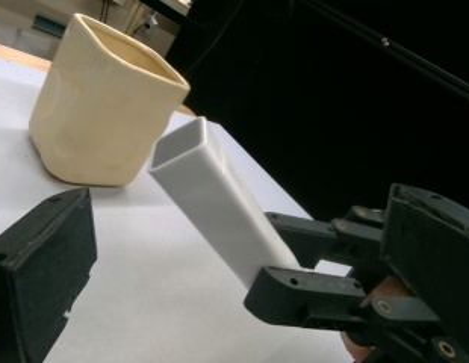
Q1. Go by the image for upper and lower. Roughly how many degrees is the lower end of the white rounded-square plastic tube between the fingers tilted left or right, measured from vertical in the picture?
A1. Right by 37 degrees.

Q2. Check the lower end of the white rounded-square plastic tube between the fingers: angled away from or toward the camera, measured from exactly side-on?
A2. Away from the camera.

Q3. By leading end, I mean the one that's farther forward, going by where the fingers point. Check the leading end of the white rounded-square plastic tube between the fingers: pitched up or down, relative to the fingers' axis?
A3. Down.

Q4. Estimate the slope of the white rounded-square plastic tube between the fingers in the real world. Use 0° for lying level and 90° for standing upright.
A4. 25 degrees.

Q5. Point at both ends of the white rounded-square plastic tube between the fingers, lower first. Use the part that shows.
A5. column 279, row 283 and column 165, row 135

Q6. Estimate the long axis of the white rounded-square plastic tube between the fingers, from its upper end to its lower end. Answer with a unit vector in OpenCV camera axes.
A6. x=0.46, y=0.68, z=0.57

